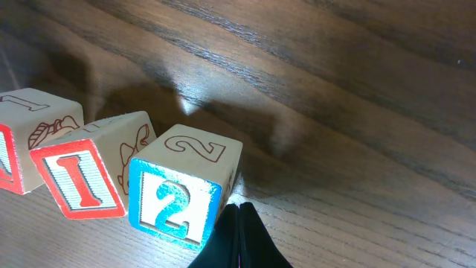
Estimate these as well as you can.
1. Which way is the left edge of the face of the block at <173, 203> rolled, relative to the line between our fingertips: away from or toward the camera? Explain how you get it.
Normal (right, down, forward): x=-0.21, y=0.33, z=-0.92
Line between the fingertips: x=1.00, y=0.01, z=0.00
Result: Away
